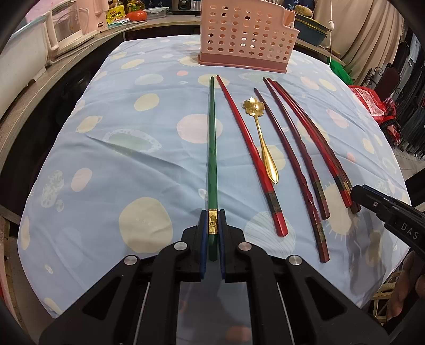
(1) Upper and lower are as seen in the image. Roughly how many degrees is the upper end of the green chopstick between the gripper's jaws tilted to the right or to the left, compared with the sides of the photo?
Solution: 1 deg to the left
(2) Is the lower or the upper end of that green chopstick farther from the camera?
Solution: the upper end
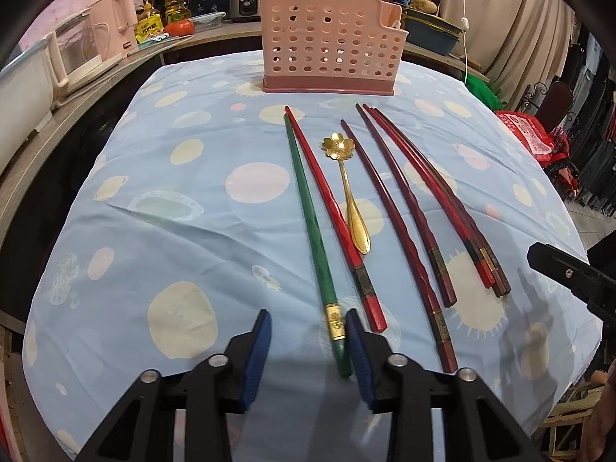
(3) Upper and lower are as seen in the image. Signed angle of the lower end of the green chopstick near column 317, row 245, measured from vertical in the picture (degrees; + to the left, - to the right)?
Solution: -13
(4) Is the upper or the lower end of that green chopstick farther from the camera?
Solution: the upper end
